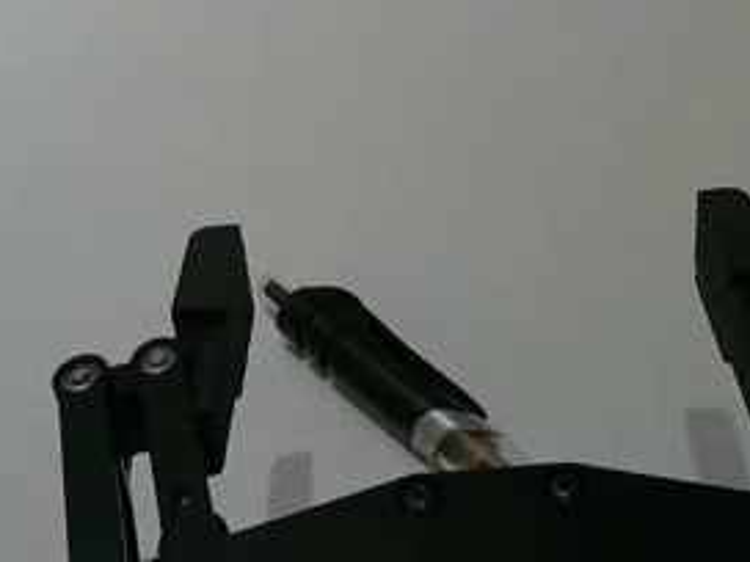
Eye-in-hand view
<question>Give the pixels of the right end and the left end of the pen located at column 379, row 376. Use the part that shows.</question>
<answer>column 494, row 488 and column 272, row 272</answer>
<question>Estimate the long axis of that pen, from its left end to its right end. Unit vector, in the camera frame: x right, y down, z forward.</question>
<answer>(0.65, 0.55, -0.53)</answer>
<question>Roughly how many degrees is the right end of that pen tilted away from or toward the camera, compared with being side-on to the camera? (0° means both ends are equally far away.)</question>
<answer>30 degrees toward</answer>
